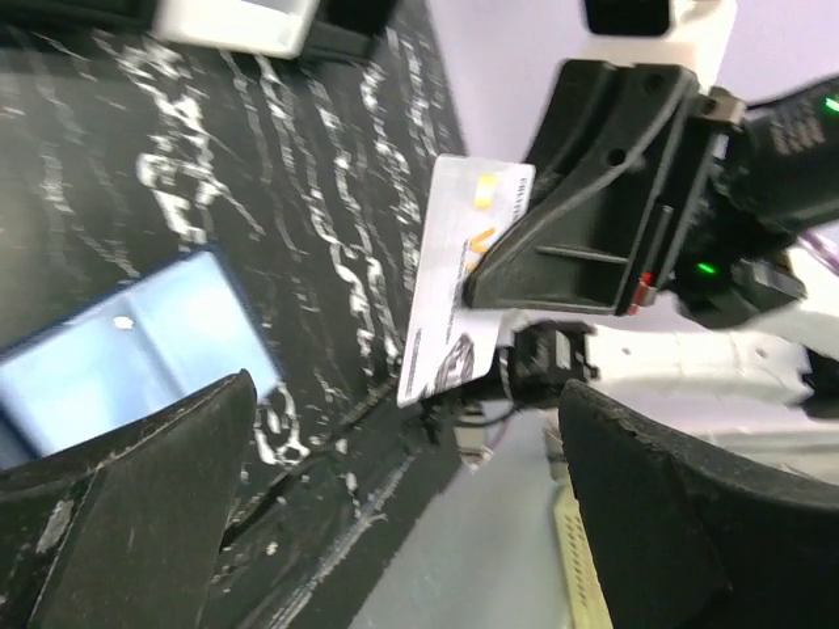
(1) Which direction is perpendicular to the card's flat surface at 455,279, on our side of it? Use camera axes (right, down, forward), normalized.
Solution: (0.72, 0.31, -0.62)
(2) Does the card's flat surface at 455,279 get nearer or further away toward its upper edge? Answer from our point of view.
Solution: Nearer.
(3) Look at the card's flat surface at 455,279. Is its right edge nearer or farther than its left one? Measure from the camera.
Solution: Farther.
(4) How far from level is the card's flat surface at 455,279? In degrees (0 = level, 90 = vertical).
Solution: 29°.
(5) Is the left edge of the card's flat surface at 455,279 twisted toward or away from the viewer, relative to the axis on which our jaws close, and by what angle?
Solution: 46° toward.
